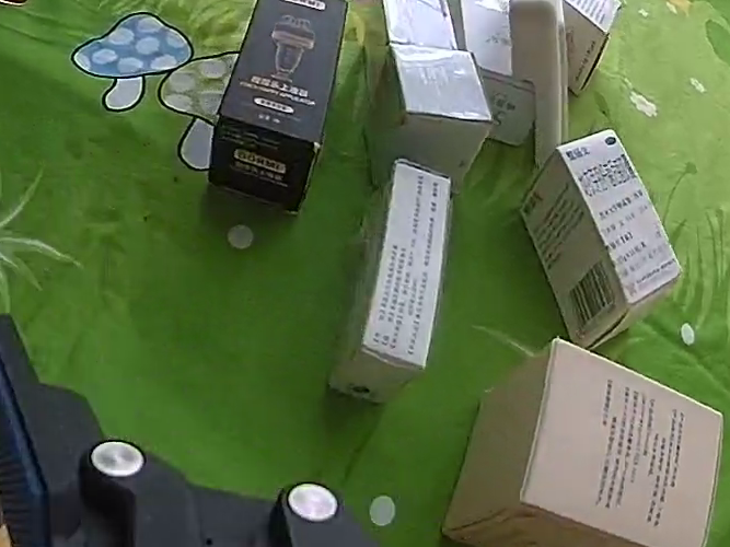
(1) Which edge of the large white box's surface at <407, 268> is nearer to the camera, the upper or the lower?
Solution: Lower
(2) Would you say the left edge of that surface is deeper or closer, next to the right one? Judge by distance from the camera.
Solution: Closer
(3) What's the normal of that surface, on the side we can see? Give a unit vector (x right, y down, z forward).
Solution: x=0.32, y=-0.46, z=-0.83
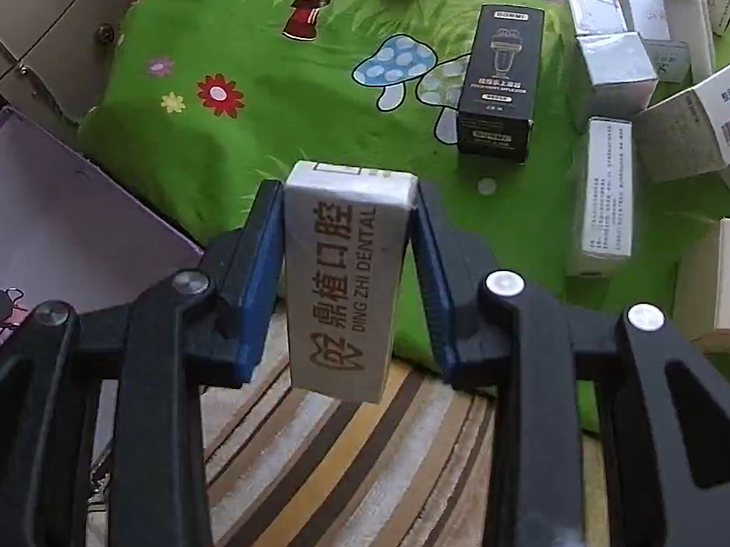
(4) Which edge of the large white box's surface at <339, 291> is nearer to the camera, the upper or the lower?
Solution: Upper
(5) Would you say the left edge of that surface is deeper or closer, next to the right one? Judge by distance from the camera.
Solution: Deeper
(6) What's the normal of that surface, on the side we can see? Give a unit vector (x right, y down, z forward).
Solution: x=-0.29, y=0.59, z=-0.76
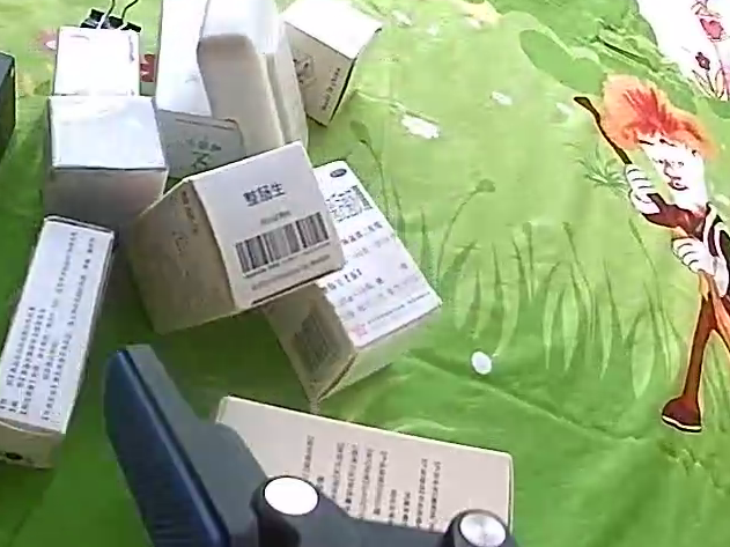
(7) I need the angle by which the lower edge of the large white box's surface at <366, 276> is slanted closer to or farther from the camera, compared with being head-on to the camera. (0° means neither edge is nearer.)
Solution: Closer by 35 degrees
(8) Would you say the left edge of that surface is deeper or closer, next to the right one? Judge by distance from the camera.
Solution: Closer
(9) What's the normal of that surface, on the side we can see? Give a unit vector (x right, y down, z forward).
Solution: x=0.38, y=-0.54, z=-0.75
